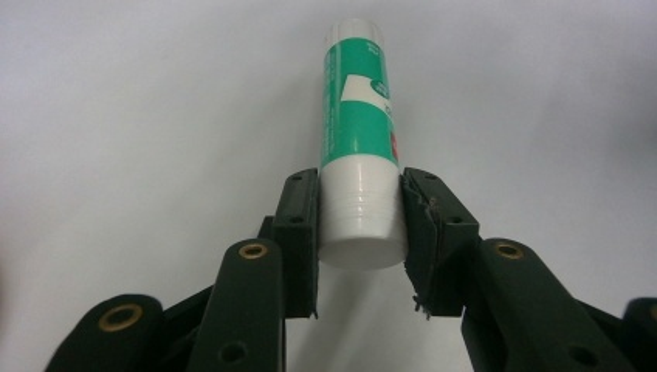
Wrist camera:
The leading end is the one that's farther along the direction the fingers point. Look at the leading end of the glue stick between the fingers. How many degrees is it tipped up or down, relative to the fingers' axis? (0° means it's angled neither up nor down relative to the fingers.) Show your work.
Ends: upper <350, 19>; lower <365, 269>
Axis, lower to upper (right, down, forward): (0.00, -0.85, 0.53)
Fingers: (0.00, -0.30, 0.95)
Result: 40° up
